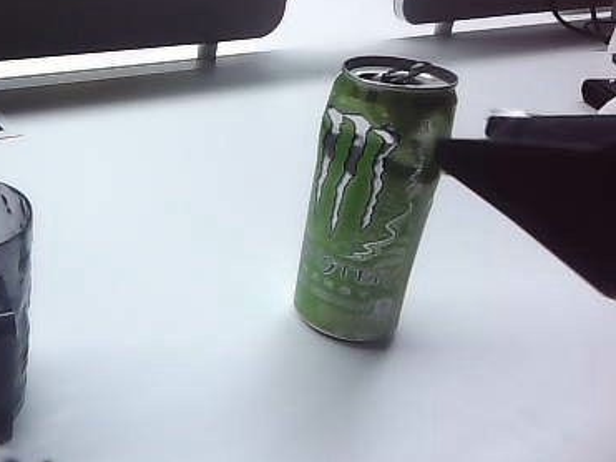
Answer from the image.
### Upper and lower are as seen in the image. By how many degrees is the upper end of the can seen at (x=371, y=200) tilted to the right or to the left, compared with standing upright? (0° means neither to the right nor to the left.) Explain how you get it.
Ends: upper (x=402, y=58); lower (x=342, y=338)
Axis, lower to upper (right, down, forward): x=0.15, y=-0.85, z=-0.51
Up: x=0.17, y=-0.88, z=-0.45
Result: 0°.

